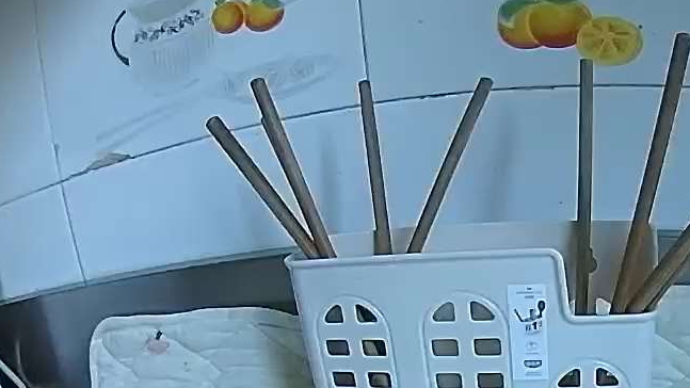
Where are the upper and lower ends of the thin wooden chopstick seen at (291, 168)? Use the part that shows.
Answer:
(254, 78) and (329, 258)
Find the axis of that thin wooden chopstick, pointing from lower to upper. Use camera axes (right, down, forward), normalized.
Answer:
x=-0.39, y=-0.92, z=-0.02
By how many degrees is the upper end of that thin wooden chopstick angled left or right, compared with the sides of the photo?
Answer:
left by 23°
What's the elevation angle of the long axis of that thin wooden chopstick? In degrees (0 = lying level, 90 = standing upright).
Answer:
75°
